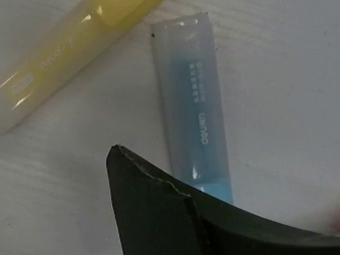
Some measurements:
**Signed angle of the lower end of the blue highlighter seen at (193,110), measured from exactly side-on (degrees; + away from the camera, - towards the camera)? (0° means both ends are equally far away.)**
8

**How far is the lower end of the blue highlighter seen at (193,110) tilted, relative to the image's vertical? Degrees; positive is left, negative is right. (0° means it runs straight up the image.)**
-9

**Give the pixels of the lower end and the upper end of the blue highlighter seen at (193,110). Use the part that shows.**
(208,204) and (178,18)

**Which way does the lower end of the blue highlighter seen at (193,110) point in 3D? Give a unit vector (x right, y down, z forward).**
x=0.15, y=0.98, z=0.16

